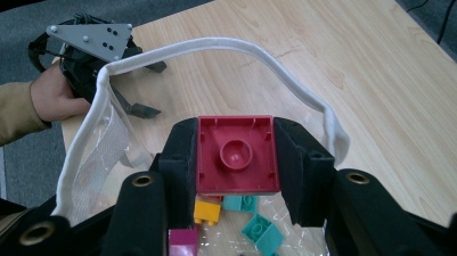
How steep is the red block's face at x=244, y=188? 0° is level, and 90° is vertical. 2 degrees
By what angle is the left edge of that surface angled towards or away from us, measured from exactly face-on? towards by 6 degrees
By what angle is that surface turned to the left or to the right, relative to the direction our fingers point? left by 1 degree
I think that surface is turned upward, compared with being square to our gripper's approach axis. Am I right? yes
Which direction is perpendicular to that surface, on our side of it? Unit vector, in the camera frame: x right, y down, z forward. (0.04, -0.34, -0.94)
